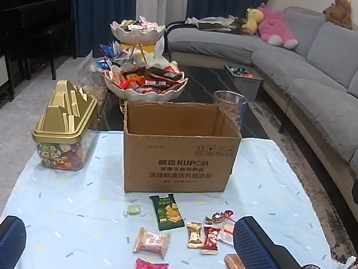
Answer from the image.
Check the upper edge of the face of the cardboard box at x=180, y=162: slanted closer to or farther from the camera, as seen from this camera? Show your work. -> Normal (right, down, forward): [0.14, 0.56, -0.82]
Result: Closer.
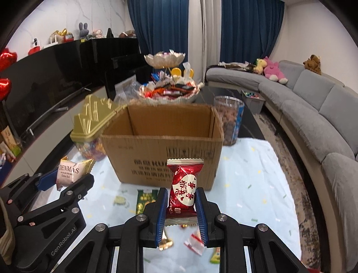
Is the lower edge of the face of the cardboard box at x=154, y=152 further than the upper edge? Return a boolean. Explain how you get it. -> Normal (right, down, forward): [-0.12, 0.59, -0.80]
Result: True
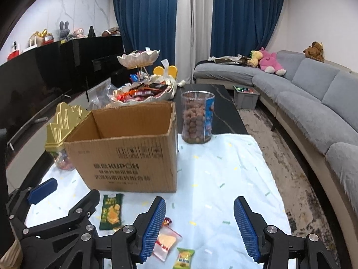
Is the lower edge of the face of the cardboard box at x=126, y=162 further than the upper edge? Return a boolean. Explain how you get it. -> Normal (right, down, forward): [-0.05, 0.56, -0.83]
Result: True
